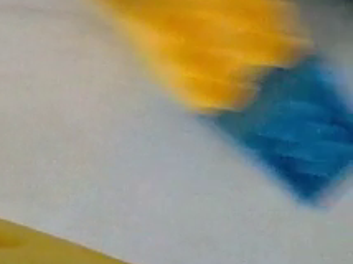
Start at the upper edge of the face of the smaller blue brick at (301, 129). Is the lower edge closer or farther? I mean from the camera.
Farther
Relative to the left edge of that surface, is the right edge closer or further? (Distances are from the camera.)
Further
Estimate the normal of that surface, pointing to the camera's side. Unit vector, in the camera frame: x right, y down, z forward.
[0.63, 0.61, -0.47]
